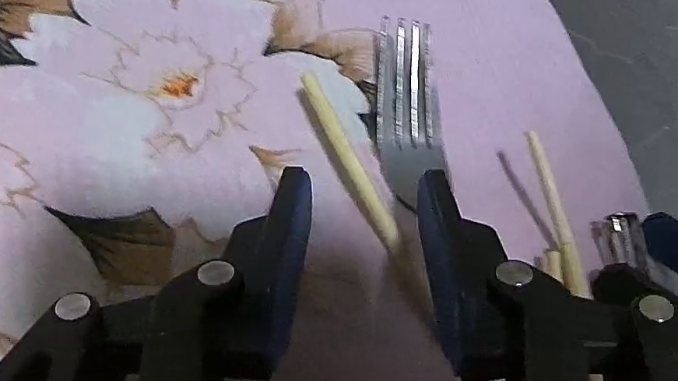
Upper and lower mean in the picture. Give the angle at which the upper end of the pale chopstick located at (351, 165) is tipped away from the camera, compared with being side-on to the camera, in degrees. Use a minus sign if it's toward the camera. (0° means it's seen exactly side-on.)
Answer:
10
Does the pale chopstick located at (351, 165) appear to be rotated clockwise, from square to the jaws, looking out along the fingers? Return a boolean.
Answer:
false
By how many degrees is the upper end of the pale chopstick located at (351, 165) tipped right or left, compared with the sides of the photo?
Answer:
left by 27 deg
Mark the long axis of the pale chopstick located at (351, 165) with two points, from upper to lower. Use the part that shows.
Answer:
(305, 73) and (399, 256)
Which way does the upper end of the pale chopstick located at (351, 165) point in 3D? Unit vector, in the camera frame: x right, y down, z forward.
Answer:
x=-0.44, y=-0.89, z=0.14
